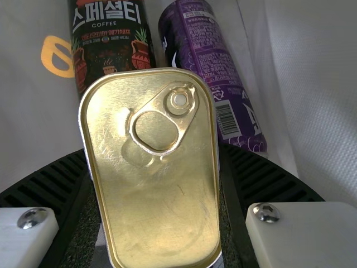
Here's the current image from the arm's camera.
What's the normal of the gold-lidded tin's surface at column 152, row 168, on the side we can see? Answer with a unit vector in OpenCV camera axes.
x=0.09, y=0.16, z=-0.98
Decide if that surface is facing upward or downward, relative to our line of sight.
downward
